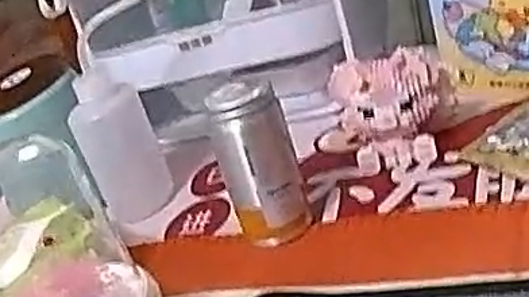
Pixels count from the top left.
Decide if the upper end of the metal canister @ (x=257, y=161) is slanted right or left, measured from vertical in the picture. Left
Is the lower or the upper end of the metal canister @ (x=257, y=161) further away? The lower end
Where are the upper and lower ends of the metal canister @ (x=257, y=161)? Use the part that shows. (x=234, y=78) and (x=282, y=243)
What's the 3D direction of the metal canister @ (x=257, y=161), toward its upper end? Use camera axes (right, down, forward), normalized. (-0.28, -0.91, -0.32)
